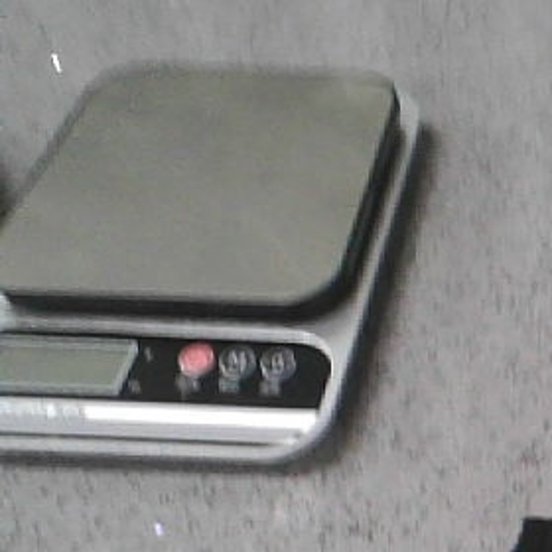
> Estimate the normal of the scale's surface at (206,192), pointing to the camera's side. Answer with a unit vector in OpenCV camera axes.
x=-0.24, y=-0.68, z=-0.70
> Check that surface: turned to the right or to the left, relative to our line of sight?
to the left
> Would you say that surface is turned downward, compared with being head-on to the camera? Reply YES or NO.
NO
